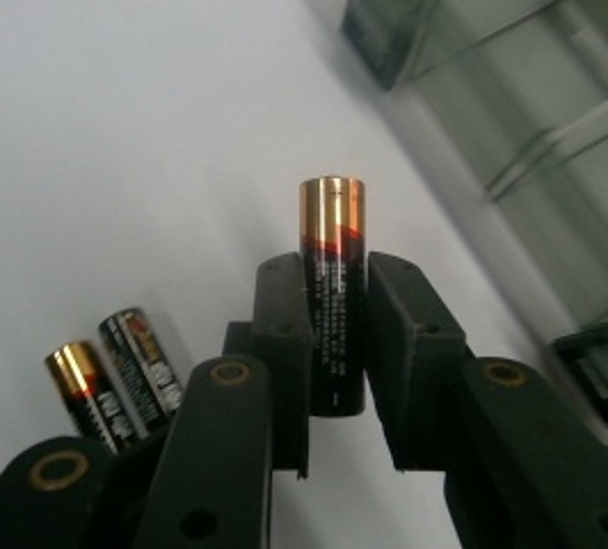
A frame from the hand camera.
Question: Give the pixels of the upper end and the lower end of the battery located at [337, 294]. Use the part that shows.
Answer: [333, 176] and [341, 415]

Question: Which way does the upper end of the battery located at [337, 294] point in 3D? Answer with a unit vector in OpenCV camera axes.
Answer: (-0.03, -1.00, 0.06)

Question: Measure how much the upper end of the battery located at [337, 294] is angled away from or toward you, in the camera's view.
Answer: 1 degree away

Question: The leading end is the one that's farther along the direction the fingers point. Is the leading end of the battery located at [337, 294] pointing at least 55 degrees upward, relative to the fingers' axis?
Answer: yes

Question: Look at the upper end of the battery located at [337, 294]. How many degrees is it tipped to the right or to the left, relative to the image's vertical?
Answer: 2 degrees left

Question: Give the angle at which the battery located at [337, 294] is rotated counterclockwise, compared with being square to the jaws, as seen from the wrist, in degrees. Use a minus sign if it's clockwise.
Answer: 2

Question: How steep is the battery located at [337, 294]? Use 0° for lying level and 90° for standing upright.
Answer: 8 degrees

